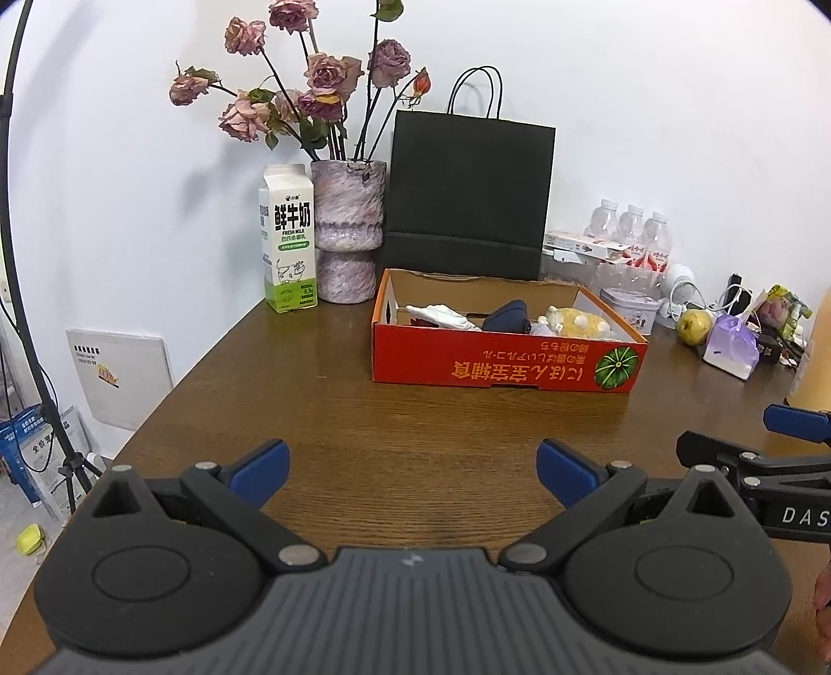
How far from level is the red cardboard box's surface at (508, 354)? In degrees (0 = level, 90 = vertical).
87°

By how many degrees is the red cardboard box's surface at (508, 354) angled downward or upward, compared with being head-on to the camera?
31° down

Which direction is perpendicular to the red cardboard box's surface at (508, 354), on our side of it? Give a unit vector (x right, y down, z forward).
(0.00, 0.47, -0.89)

